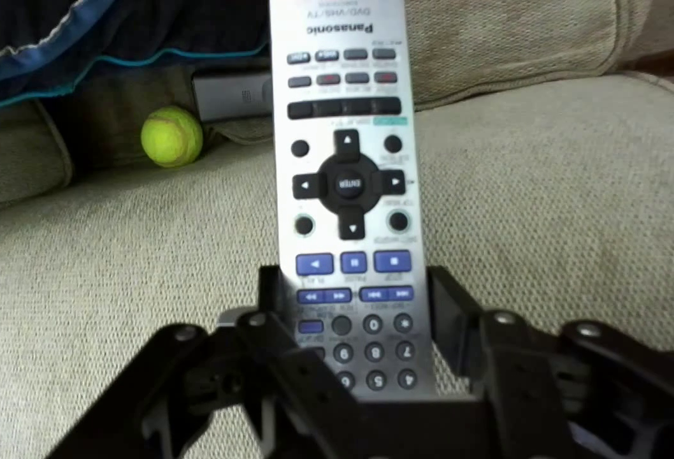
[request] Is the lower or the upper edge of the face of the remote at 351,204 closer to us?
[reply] Lower
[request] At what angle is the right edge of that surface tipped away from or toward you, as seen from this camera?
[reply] 7 degrees away
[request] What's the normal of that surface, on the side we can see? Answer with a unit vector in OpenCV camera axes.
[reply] (0.08, -0.11, -0.99)
